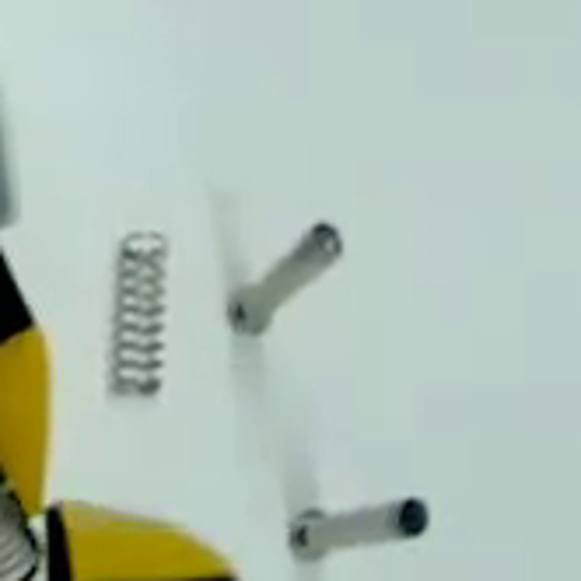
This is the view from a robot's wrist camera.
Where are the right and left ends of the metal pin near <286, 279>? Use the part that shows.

<336, 232> and <234, 324>

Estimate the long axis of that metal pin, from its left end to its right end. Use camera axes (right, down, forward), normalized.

x=0.44, y=-0.37, z=-0.82

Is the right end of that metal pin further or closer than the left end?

closer

